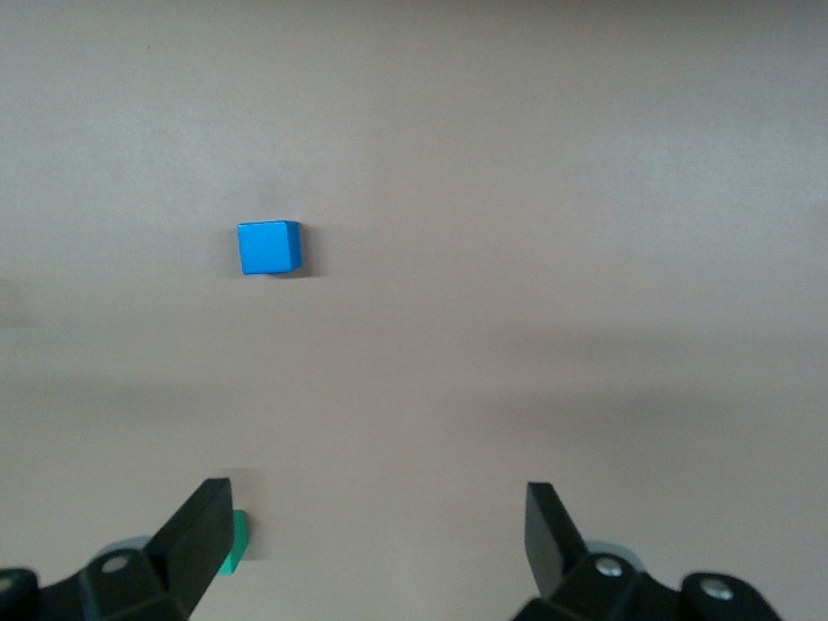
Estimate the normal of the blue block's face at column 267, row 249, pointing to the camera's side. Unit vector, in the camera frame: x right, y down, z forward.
x=0.02, y=0.16, z=-0.99
